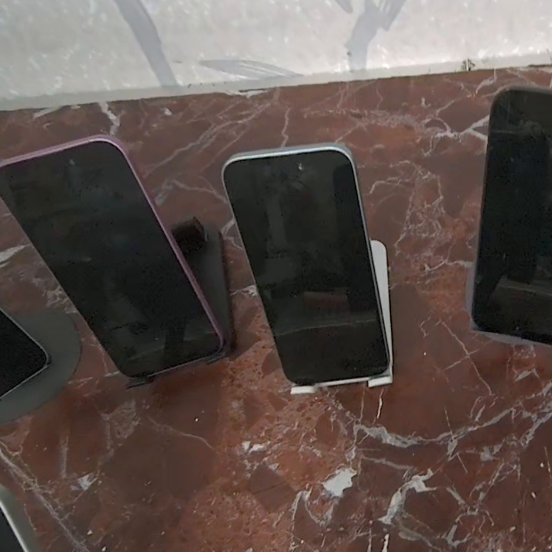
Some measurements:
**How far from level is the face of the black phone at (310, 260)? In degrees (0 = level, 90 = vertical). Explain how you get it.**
Normal (right, down, forward): (-0.22, 0.50, -0.84)
Up: (-0.32, -0.54, -0.78)
Result: 63 degrees

